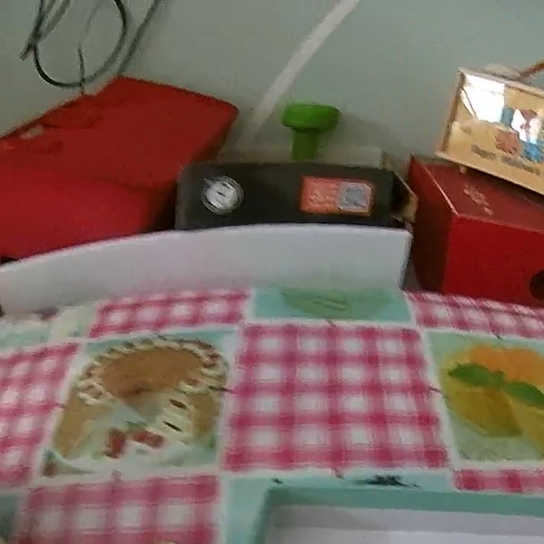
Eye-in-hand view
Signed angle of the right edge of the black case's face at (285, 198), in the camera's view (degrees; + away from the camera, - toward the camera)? 4
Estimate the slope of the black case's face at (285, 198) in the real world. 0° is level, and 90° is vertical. 69°
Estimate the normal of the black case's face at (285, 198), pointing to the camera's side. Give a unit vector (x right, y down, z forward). x=0.05, y=0.14, z=-0.99
